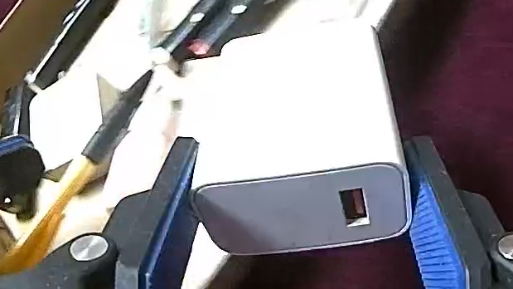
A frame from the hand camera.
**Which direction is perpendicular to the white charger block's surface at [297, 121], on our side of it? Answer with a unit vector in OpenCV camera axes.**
(-0.22, -0.68, -0.71)

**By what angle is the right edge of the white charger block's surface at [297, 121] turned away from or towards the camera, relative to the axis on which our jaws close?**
Towards by 10 deg

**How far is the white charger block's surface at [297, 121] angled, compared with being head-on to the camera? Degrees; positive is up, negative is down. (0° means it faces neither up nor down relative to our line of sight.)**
46

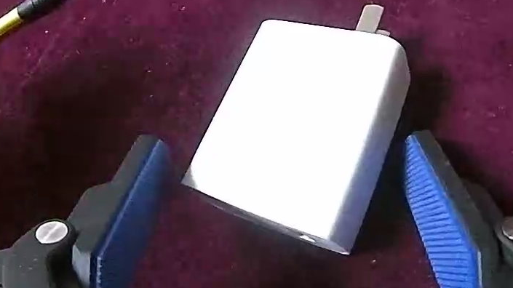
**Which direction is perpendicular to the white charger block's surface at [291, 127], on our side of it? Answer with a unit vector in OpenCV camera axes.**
(-0.38, -0.38, -0.84)

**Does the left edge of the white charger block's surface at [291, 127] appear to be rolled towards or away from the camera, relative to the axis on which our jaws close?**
Away

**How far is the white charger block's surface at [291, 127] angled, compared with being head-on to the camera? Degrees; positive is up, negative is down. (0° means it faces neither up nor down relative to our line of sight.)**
26

